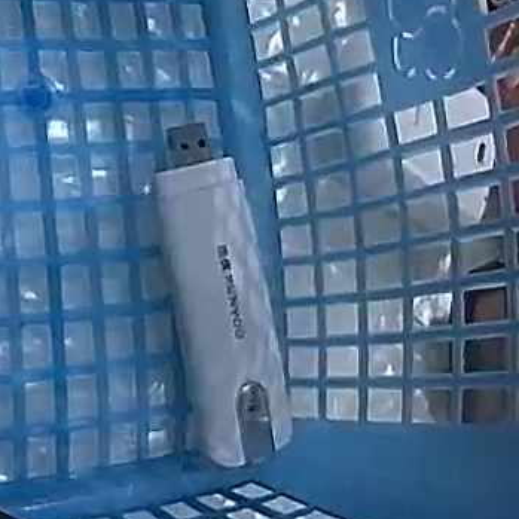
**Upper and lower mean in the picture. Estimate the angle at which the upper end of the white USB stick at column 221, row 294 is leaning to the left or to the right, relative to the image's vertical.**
10° left

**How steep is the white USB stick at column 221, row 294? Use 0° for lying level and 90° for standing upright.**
1°

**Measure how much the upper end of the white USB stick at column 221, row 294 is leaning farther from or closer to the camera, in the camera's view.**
4° closer

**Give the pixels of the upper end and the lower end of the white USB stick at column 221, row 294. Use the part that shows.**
column 185, row 125 and column 247, row 465

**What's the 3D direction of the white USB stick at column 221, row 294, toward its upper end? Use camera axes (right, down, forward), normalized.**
x=-0.22, y=-0.98, z=-0.04

